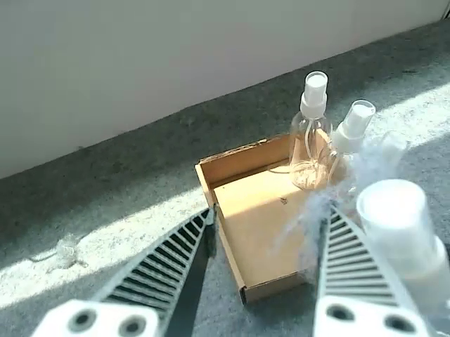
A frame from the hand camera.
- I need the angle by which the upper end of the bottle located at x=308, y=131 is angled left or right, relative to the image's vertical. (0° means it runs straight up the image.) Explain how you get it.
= Ends: upper x=319, y=71; lower x=298, y=188
Result: right by 10°
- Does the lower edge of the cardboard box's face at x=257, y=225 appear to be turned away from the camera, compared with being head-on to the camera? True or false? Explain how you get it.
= Normal (right, down, forward): [-0.11, -0.64, -0.76]
Result: false
